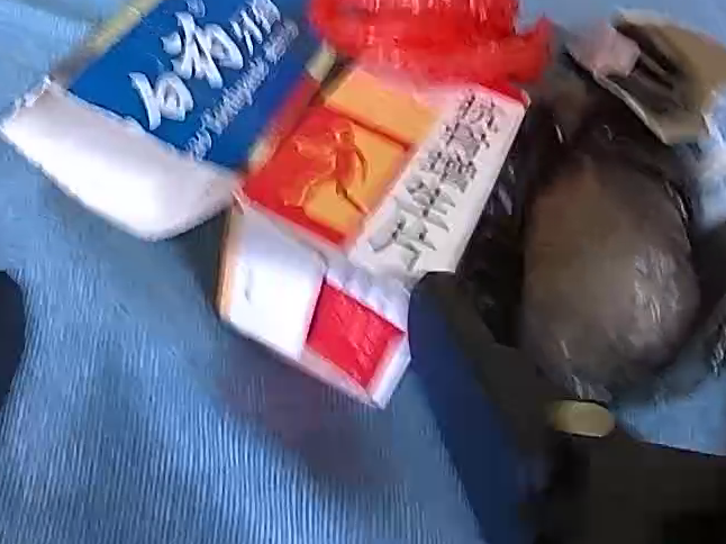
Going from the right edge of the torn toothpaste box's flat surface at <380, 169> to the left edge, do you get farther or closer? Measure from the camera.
closer
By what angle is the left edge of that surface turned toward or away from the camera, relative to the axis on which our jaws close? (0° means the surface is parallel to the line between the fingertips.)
toward by 1 deg
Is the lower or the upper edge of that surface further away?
upper
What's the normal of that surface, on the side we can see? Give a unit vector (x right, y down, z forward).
(0.20, -0.58, -0.79)
